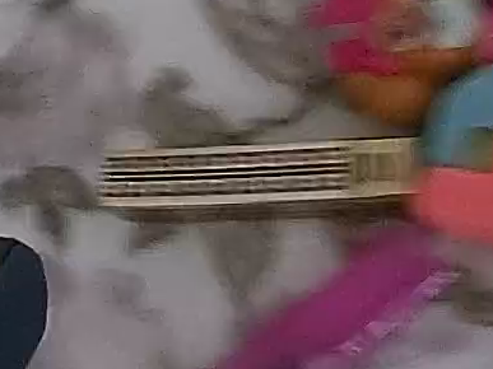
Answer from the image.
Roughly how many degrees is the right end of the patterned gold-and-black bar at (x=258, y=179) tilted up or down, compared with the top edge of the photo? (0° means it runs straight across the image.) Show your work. Ends: right (x=417, y=172); left (x=99, y=182)
Result: 2° up
